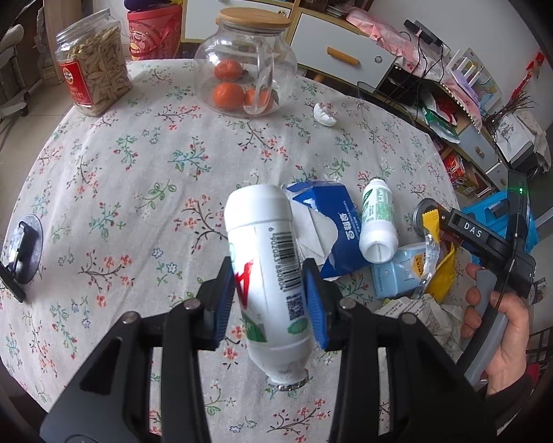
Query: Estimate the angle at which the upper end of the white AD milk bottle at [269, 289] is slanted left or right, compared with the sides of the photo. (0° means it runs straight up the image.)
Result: 10° left
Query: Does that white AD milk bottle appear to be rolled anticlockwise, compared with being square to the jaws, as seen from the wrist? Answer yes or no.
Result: Yes
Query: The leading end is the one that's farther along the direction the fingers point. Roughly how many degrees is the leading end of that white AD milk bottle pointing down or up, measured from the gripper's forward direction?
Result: 61° up
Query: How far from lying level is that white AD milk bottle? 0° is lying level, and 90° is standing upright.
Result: 10°
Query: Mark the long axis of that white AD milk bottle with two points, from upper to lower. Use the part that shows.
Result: [253, 185] and [288, 390]
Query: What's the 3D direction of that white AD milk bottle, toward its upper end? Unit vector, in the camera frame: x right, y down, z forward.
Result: (-0.17, -0.97, 0.17)
